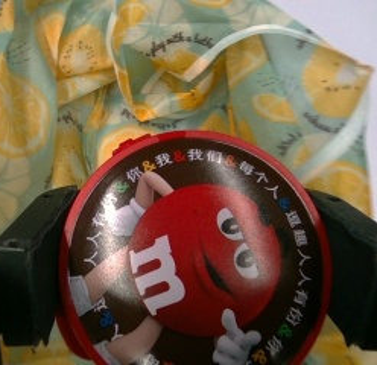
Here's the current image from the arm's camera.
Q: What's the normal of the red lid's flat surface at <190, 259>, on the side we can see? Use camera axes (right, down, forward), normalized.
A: [0.13, -0.11, -0.99]
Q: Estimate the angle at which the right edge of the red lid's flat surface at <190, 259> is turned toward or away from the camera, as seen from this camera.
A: away by 8°
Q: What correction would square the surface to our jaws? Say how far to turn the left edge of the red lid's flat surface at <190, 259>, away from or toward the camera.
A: turn it away from the camera by 1°
